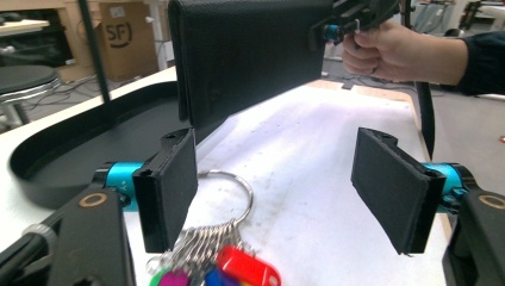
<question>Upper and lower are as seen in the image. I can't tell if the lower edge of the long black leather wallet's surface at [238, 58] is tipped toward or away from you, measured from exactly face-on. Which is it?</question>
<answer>away</answer>
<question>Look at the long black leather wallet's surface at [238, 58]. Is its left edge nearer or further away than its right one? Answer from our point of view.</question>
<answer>nearer</answer>
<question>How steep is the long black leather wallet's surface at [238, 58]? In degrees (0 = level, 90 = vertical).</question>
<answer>87°</answer>
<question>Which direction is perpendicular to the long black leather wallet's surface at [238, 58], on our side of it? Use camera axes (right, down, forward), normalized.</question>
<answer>(0.68, 0.35, -0.64)</answer>
